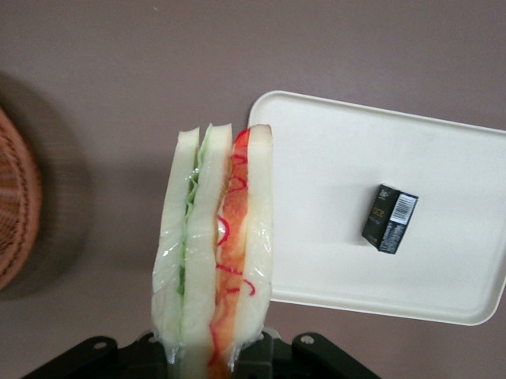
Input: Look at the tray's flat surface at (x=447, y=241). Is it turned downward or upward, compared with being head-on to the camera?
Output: down
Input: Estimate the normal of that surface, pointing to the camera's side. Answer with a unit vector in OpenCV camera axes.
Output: (0.03, 0.18, -0.98)
